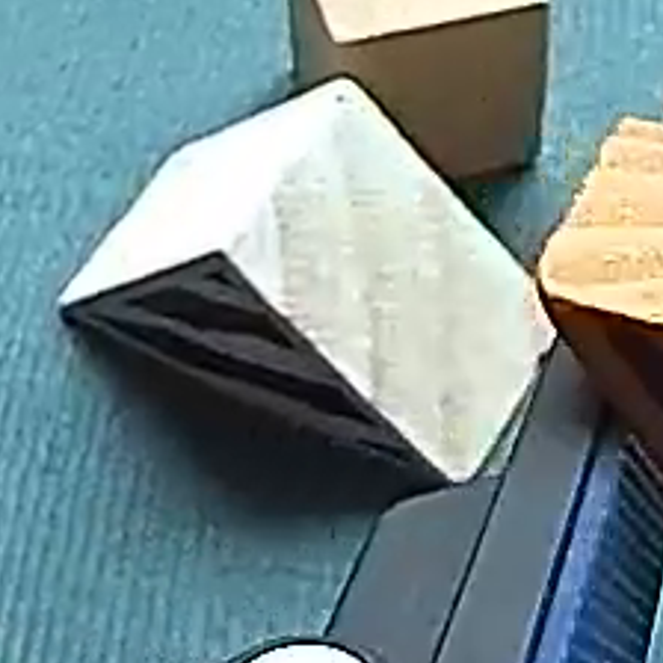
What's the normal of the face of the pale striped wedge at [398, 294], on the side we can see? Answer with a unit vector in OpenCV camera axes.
x=0.54, y=-0.16, z=-0.83
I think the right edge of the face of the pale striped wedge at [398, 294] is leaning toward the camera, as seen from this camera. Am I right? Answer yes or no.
No
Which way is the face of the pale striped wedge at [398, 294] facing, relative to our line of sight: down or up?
Up
